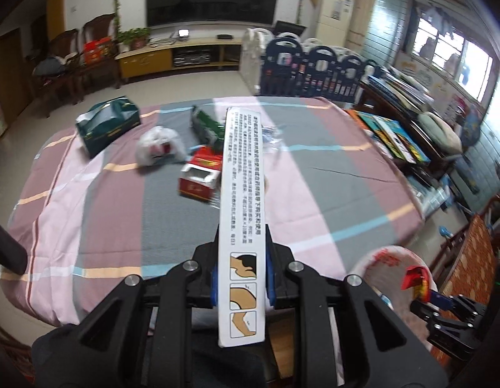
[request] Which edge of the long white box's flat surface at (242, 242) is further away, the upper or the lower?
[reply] upper
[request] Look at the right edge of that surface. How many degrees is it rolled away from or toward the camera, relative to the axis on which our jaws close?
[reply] 14° away
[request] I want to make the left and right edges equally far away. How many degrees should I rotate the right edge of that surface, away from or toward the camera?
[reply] turn it 15° toward the camera
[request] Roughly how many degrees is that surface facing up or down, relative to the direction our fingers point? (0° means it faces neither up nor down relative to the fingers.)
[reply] 43° up
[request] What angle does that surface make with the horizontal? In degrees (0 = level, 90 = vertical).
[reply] 15°
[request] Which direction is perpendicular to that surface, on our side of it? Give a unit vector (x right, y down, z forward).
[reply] [0.29, -0.39, -0.87]
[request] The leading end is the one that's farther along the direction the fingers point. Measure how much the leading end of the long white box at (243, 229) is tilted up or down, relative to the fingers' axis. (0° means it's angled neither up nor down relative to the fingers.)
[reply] 47° up
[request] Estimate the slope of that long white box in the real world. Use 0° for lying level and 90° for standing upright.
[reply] 12°
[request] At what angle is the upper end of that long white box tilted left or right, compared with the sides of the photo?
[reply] 1° right
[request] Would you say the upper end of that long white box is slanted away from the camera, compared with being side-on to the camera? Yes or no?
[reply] yes
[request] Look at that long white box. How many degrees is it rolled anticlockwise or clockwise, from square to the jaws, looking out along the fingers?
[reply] 1° clockwise
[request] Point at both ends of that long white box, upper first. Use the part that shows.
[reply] (245, 107) and (241, 347)
